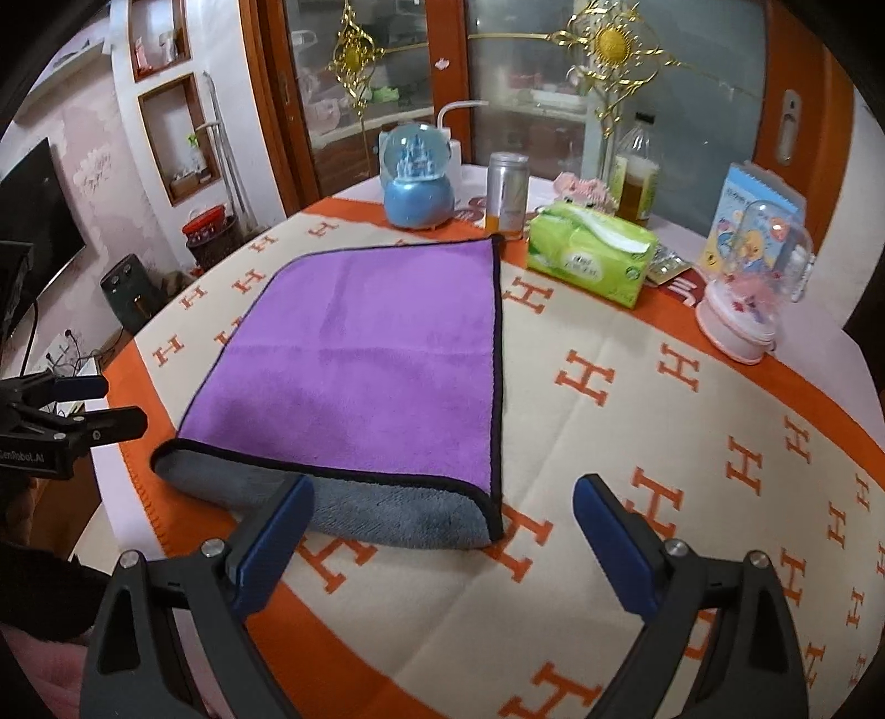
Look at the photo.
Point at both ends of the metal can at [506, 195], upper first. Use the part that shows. [509, 152] and [503, 238]
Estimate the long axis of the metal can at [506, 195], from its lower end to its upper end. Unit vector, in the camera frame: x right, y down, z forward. (-0.01, -0.77, -0.64)
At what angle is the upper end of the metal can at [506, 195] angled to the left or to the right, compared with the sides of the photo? 4° right.
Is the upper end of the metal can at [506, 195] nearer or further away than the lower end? Nearer.
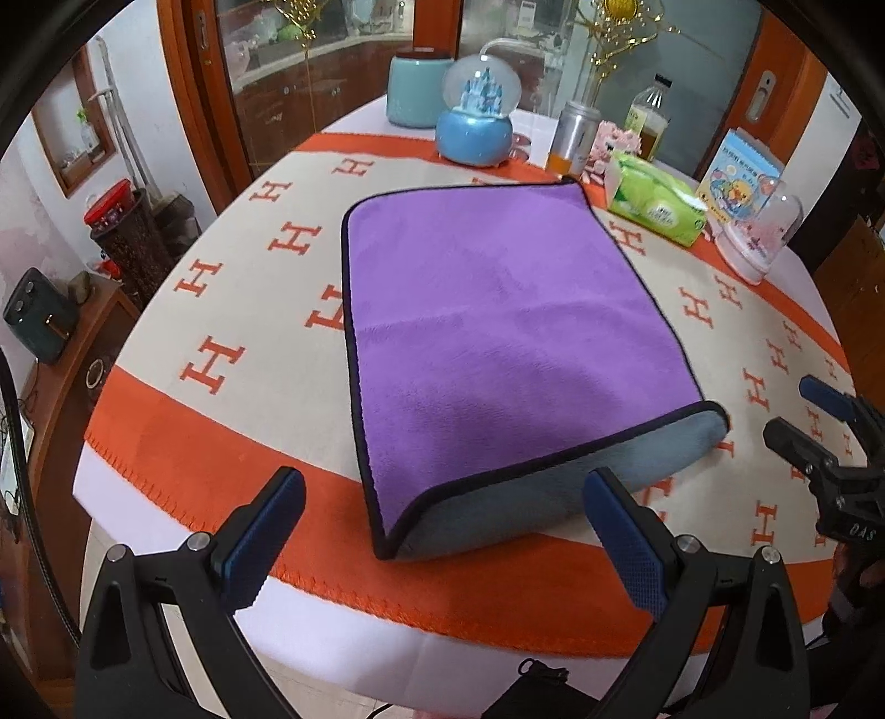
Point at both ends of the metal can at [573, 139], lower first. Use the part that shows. [562, 176] and [583, 103]
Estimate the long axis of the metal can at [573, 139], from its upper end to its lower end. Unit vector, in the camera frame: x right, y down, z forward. (-0.10, 0.62, 0.78)
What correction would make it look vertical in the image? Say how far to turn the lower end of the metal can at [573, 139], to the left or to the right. Turn it 15° right.
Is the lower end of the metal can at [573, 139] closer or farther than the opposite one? Farther.
